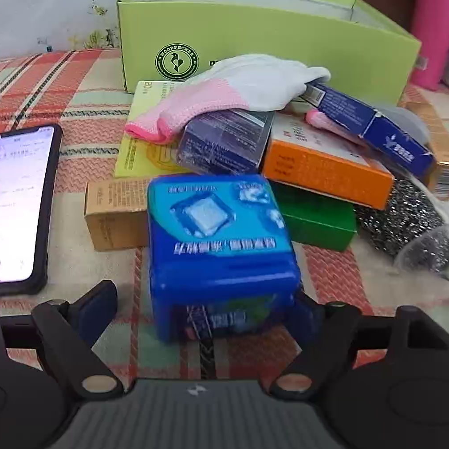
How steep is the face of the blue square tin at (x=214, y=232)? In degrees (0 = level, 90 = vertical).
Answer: 3 degrees
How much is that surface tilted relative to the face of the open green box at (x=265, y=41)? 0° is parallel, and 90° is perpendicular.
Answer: 89 degrees
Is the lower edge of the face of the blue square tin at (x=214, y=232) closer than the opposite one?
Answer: yes
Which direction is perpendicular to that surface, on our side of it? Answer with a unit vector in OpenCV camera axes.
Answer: (0.13, -0.58, -0.80)
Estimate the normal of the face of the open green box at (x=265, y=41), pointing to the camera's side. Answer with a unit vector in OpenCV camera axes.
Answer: (0.08, 0.81, -0.59)
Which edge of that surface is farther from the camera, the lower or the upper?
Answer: lower
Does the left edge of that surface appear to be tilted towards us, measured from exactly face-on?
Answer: yes
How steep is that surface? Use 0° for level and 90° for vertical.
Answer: 88 degrees
